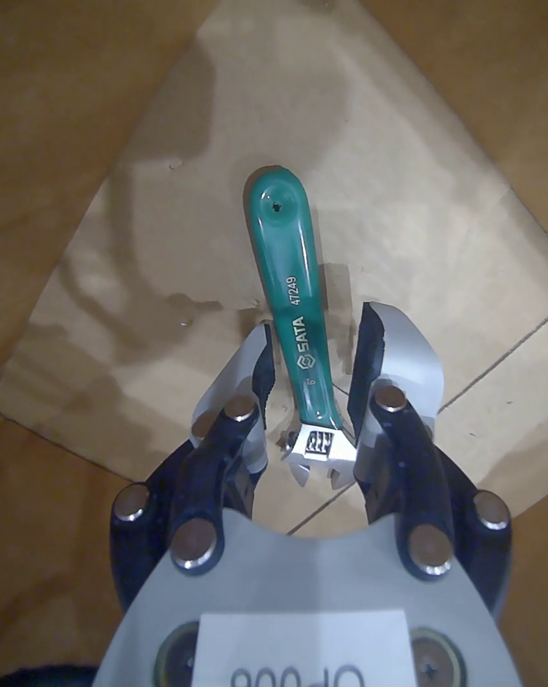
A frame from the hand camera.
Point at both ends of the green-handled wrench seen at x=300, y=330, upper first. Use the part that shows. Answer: x=267, y=169 and x=331, y=489
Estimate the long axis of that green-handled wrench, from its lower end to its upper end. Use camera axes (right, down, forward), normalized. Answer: [-0.22, -0.88, -0.41]
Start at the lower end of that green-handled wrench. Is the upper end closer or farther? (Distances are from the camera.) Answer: Closer.
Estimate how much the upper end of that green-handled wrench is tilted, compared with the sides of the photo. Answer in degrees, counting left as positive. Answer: 11
